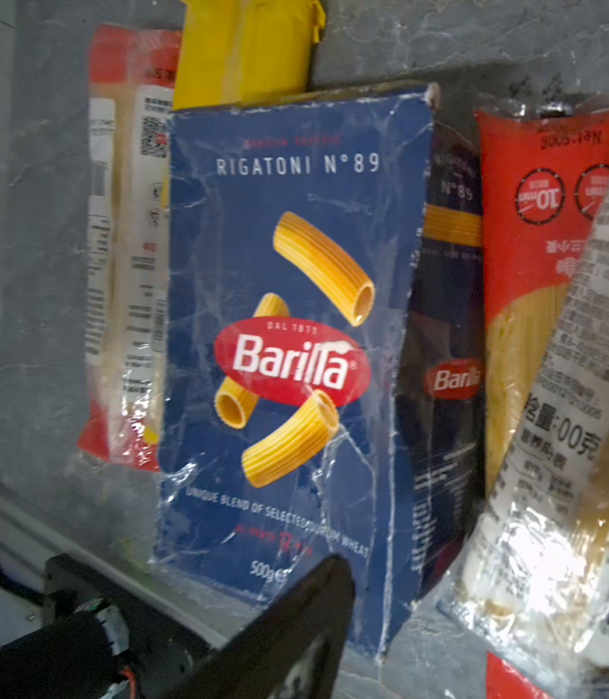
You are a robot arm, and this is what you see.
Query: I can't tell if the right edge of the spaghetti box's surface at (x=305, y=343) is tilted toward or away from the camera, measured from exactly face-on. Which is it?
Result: toward
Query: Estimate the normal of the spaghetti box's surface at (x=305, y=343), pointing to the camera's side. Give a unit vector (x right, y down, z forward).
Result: (-0.77, 0.03, -0.64)
